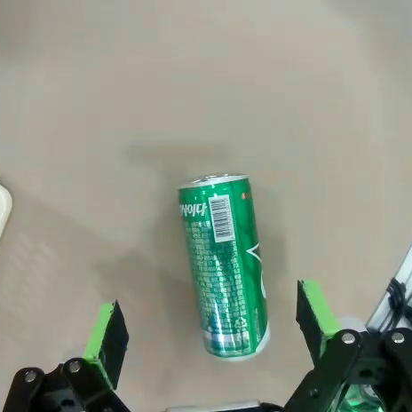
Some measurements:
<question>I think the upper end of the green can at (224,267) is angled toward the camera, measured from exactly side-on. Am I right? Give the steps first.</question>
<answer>Ends: upper (210,175); lower (238,360)
Axis, lower to upper (right, down, forward): x=-0.16, y=-0.98, z=-0.12
Result: Yep</answer>
